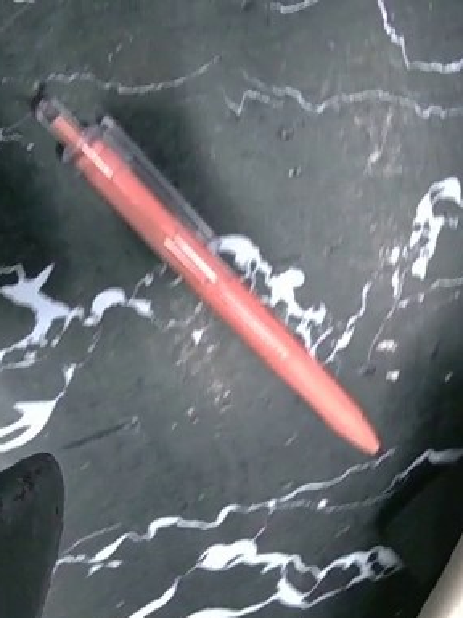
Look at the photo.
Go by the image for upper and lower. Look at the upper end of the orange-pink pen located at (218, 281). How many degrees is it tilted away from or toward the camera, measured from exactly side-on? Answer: 24 deg toward the camera
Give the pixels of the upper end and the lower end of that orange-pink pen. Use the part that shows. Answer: (46, 90) and (373, 454)
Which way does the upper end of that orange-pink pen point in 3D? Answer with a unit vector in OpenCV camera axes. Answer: (-0.62, -0.68, -0.40)
